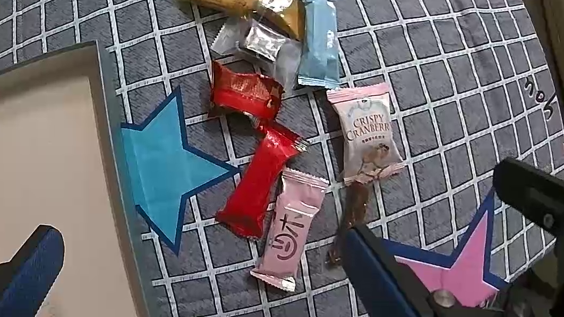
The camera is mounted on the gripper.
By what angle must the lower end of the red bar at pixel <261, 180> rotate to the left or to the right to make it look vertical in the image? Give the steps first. Ends: lower <233, 234>; upper <287, 126>
Result: Turn it 27 degrees right
